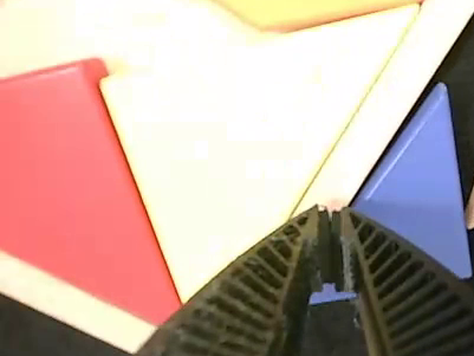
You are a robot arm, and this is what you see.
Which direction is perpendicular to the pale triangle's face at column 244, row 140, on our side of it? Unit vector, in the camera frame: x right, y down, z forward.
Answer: [-0.22, 0.32, -0.92]
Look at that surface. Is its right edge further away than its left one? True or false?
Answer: False
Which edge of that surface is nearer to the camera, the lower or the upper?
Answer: The upper edge
